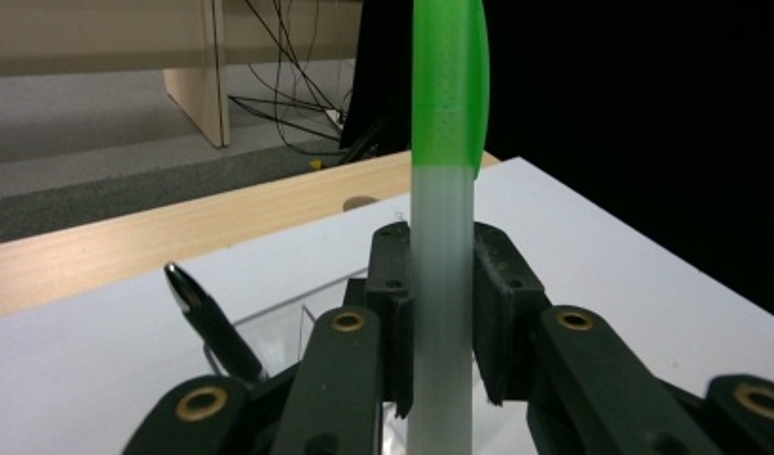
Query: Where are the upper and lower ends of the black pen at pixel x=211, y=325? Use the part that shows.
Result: x=166, y=264 and x=256, y=384
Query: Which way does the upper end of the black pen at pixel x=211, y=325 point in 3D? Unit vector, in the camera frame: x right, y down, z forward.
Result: x=-0.39, y=-0.84, z=-0.39
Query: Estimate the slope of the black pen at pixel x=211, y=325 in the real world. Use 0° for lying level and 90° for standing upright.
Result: 55°
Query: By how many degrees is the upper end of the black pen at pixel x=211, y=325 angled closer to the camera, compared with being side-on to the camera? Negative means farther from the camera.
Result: 23
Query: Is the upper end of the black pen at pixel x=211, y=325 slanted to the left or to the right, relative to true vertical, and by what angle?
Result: to the left by 26°
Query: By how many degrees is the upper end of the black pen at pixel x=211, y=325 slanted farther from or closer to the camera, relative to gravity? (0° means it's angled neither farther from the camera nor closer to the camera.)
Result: farther from the camera by 27°
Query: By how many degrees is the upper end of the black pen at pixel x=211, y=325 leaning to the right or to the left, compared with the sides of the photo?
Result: to the left by 37°
